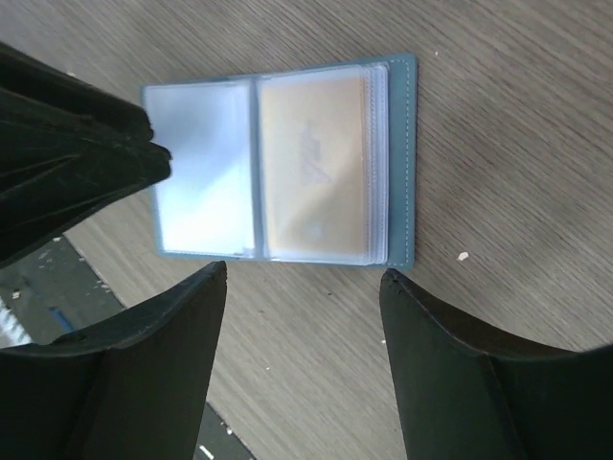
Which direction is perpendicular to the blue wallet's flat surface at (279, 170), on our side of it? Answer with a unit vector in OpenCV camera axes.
(-0.36, 0.14, -0.92)

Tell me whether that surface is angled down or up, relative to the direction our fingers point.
up

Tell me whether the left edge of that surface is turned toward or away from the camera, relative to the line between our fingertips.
away

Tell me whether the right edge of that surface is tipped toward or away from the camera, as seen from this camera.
toward

